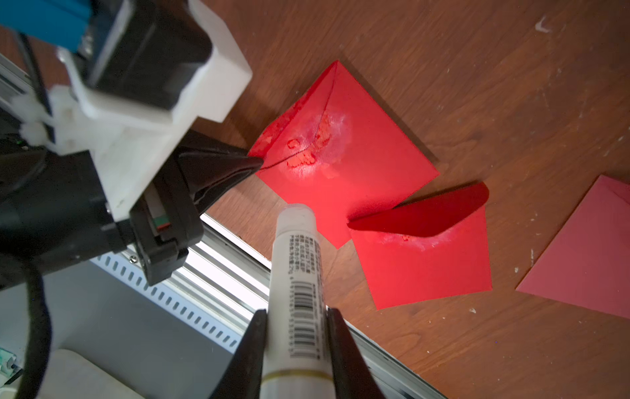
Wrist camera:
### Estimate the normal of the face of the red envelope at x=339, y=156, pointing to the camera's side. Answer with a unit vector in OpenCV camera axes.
[-0.05, 0.42, -0.91]

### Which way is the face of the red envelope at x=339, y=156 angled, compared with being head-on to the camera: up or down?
Down.

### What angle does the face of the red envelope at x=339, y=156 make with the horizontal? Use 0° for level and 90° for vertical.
2°.

